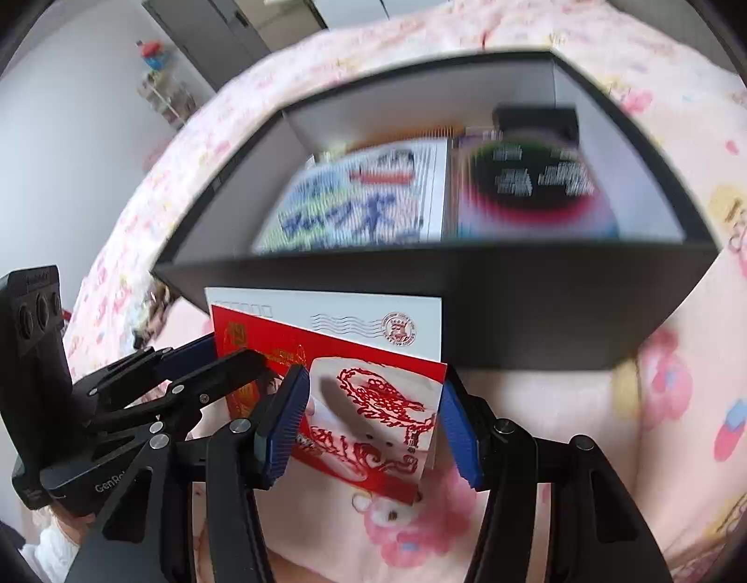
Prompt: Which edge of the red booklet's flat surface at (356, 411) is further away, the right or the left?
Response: Left

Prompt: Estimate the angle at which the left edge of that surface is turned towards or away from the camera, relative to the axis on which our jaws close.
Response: 26 deg away

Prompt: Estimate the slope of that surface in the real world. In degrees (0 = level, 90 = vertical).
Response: 42 deg

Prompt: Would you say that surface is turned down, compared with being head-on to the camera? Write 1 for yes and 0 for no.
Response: 1

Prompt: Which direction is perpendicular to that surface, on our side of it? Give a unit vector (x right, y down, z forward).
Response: (-0.42, 0.21, -0.88)

